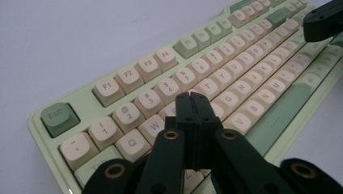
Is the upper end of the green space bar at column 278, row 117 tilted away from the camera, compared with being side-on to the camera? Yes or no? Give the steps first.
Ends: upper column 305, row 85; lower column 252, row 147
Axis, lower to upper (right, down, forward): x=0.74, y=-0.51, z=0.44
Result: yes
